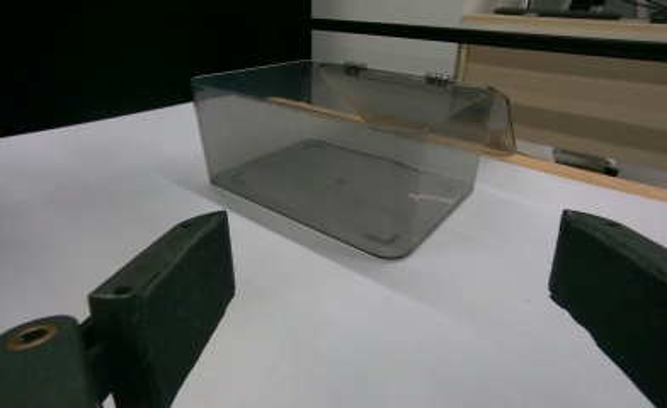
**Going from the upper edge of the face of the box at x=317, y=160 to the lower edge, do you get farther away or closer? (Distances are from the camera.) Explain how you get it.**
Normal (right, down, forward): x=-0.62, y=0.40, z=-0.68
Result: Farther away.

